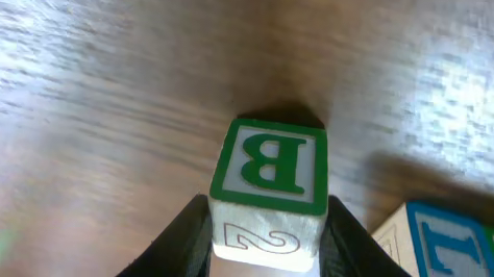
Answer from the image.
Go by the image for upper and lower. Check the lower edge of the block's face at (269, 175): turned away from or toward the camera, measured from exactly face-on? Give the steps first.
Normal (right, down, forward): (0.01, -0.68, -0.73)
Result: toward
